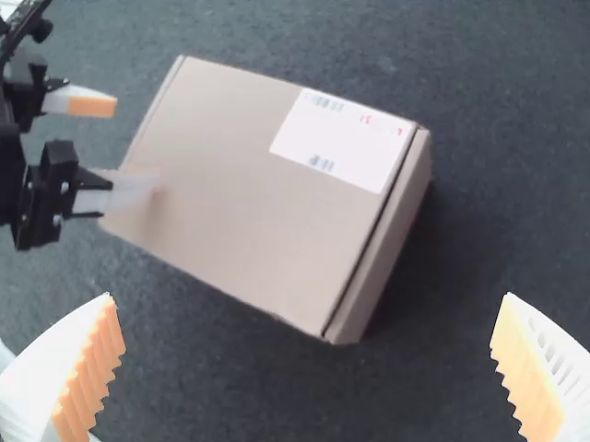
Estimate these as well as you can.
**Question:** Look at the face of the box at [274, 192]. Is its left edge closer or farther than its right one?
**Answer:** farther

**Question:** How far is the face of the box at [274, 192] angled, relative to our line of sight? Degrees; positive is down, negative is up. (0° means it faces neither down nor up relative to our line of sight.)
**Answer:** -16

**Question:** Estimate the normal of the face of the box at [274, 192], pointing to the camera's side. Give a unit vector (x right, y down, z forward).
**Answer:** x=-0.29, y=-0.20, z=-0.93

